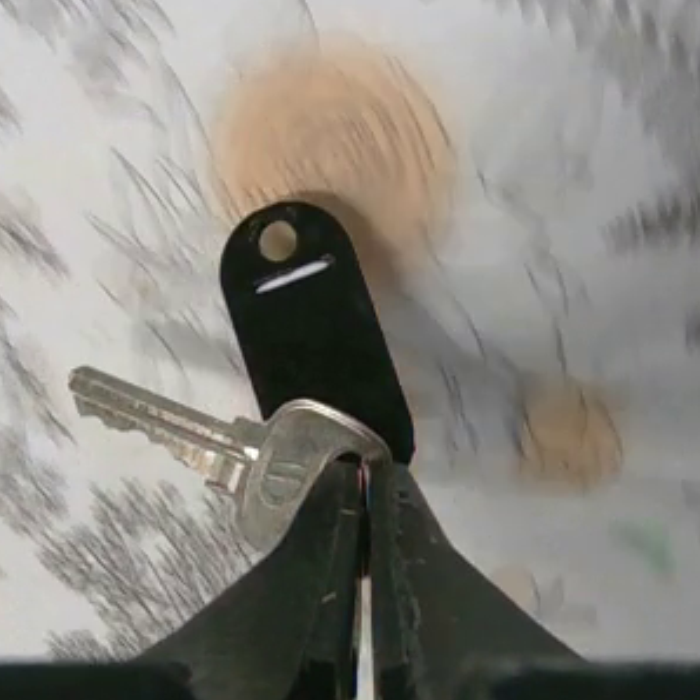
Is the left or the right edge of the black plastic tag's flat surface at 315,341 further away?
Left.
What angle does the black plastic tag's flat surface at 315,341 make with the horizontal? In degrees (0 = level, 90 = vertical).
12 degrees.
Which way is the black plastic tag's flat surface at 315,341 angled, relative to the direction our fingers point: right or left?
Left.
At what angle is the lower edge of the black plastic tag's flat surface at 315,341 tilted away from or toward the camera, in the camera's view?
6 degrees away.
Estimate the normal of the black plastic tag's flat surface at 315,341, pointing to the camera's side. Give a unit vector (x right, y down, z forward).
[-0.20, 0.11, -0.97]
